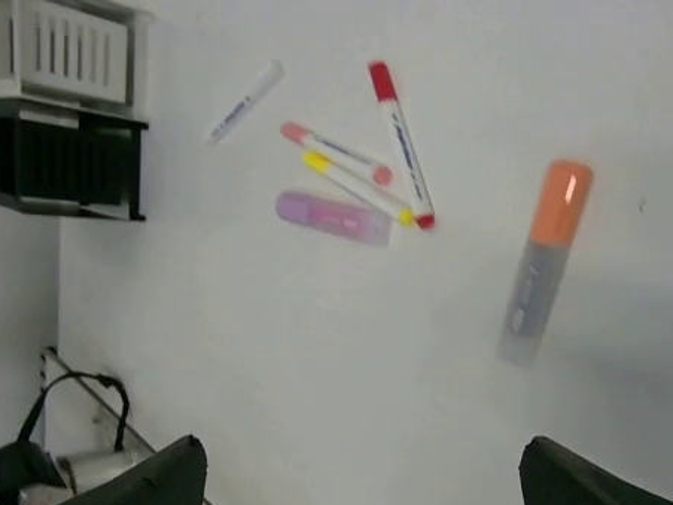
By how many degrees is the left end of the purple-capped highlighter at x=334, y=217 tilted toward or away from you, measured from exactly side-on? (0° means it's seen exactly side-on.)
44° away
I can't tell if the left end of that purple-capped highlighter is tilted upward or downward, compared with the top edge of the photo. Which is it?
up
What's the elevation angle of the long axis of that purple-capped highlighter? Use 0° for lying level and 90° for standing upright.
4°
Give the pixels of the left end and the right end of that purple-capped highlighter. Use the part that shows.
x=276, y=202 and x=390, y=232
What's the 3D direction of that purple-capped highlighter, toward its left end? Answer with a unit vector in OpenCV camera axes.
x=-0.71, y=-0.21, z=0.67
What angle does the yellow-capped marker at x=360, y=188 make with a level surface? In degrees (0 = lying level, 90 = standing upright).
1°
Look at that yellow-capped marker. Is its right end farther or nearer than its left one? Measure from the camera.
nearer
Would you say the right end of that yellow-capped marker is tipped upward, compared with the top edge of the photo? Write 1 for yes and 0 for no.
0
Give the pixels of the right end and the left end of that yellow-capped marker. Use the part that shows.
x=414, y=219 and x=303, y=155
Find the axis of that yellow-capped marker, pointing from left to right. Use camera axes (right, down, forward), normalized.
x=0.63, y=0.43, z=-0.65
